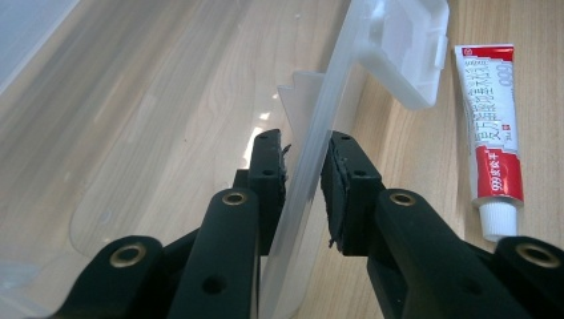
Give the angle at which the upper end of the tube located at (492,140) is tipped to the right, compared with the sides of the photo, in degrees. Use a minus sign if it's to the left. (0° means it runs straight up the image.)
-5
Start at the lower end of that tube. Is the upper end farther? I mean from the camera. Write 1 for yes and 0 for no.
1
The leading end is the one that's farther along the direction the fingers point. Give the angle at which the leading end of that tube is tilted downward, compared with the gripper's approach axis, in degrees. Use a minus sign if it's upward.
-46
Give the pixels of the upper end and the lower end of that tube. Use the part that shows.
(483,38) and (502,241)
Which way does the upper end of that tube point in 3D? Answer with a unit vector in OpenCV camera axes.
x=0.24, y=-0.87, z=0.44
